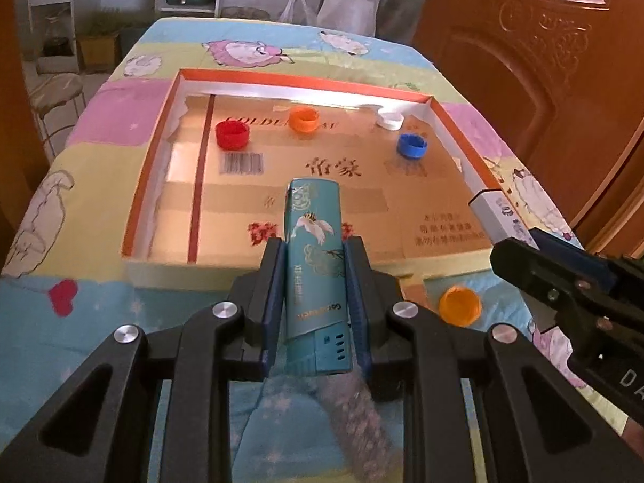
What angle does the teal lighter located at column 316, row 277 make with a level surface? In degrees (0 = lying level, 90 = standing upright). 10 degrees.
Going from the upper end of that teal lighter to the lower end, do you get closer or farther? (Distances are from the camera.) Closer.
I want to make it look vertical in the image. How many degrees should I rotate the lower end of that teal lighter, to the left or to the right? Turn it 3 degrees left.
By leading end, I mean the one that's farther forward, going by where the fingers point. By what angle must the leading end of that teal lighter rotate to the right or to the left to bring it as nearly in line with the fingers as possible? Turn it 3 degrees right.
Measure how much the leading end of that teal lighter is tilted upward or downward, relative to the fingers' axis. 36 degrees up.
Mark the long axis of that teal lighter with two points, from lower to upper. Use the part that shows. column 322, row 375 and column 311, row 177
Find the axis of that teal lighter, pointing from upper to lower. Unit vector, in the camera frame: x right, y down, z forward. [0.06, 0.90, -0.42]
